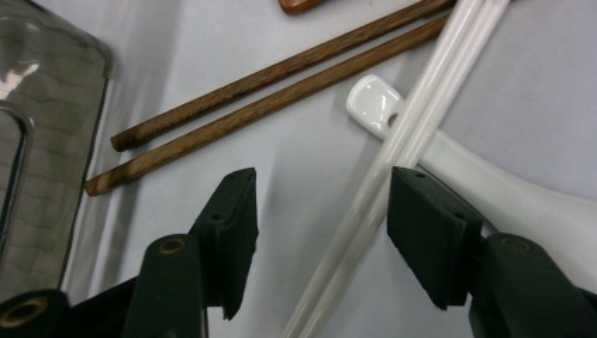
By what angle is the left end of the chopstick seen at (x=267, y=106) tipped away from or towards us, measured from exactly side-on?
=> Away by 7 degrees.
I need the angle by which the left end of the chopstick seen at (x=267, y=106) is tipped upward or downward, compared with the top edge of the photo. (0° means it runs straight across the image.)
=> Down by 25 degrees.
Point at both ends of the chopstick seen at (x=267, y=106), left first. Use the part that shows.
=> (x=86, y=191) and (x=447, y=22)
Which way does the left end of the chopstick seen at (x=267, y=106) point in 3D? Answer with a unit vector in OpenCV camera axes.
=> x=-0.91, y=0.41, z=0.08
